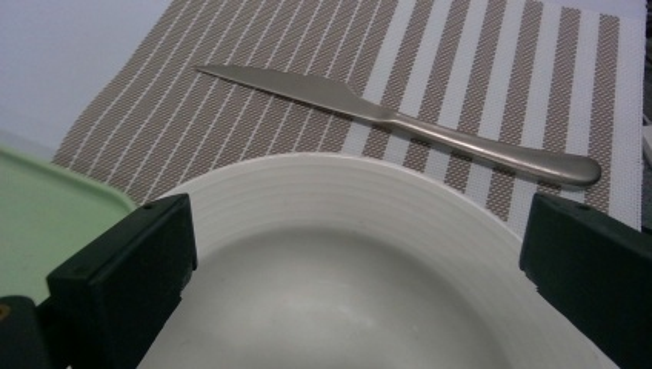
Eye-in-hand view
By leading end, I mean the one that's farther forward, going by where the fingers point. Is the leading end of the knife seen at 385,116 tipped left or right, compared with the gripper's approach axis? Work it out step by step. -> Ends: left 199,58; right 595,183
Axis, right to left (right, down, forward): (-0.92, -0.34, 0.21)
Fingers: (-0.01, -0.30, 0.96)
Result: left
